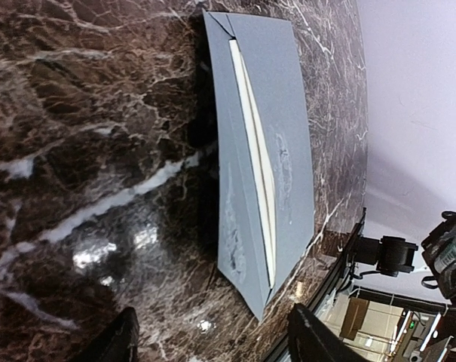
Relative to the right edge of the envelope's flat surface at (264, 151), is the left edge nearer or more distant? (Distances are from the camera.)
Nearer

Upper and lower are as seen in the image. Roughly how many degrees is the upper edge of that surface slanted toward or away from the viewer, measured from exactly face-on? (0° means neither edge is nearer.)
Toward by 4 deg

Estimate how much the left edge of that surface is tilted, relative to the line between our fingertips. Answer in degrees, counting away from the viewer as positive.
-49

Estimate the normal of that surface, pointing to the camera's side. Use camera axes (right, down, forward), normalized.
[0.80, 0.10, -0.60]

